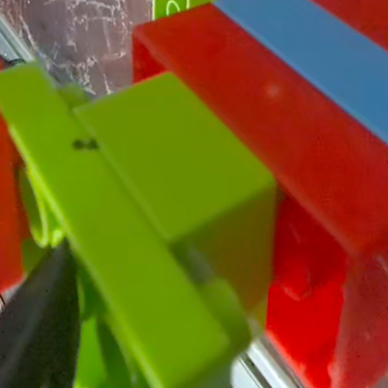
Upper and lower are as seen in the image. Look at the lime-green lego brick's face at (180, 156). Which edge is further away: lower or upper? upper
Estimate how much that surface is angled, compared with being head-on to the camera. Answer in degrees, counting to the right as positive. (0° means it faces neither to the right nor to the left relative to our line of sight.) -1
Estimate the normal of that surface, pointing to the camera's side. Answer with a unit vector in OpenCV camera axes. [0.00, -0.71, -0.71]
